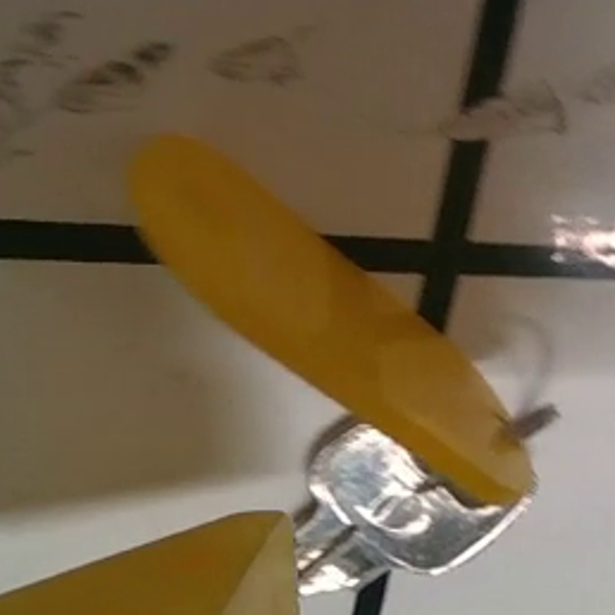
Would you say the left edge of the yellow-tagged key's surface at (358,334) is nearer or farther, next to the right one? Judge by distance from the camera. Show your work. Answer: Normal (right, down, forward): x=0.70, y=-0.54, z=-0.47
Result: Nearer
